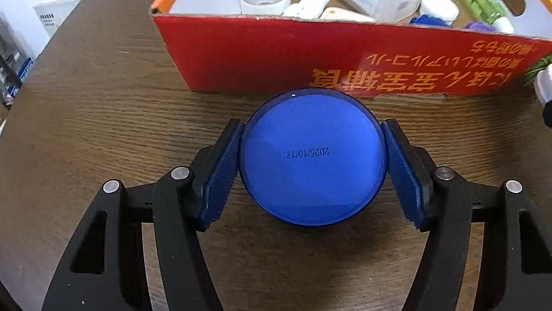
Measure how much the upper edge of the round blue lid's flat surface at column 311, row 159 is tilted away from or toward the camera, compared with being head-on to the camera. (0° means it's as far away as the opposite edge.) 10 deg away from the camera.
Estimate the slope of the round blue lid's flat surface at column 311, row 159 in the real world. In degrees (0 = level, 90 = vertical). 10 deg.
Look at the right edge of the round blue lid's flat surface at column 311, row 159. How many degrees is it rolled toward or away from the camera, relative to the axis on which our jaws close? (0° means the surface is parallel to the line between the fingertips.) 0 deg.
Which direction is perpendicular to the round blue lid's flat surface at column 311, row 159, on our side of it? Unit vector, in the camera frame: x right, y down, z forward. [-0.12, -0.19, -0.97]
